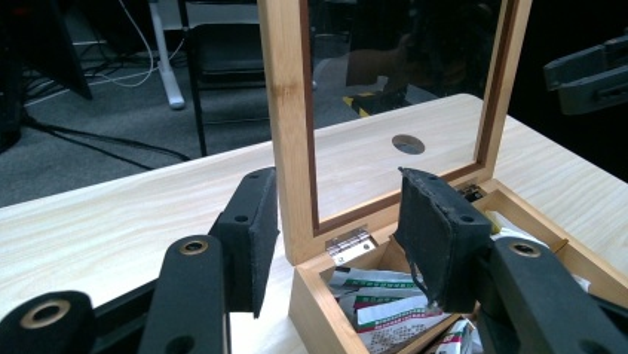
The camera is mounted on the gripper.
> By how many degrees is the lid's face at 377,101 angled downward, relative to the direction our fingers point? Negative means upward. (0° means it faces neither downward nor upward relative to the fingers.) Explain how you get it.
Normal (right, down, forward): [0.55, 0.36, -0.75]
Fingers: [0.00, -0.30, 0.95]
Result: 8
